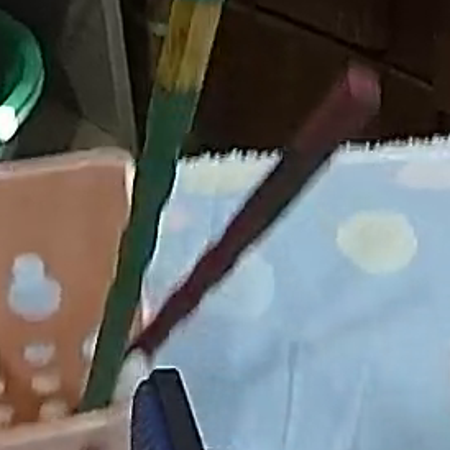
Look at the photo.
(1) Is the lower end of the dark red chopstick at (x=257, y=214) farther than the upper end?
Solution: yes
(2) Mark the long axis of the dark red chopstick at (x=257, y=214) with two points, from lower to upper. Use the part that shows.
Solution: (x=136, y=353) and (x=374, y=73)
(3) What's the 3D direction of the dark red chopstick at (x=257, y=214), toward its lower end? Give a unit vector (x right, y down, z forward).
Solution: x=-0.45, y=0.54, z=0.71
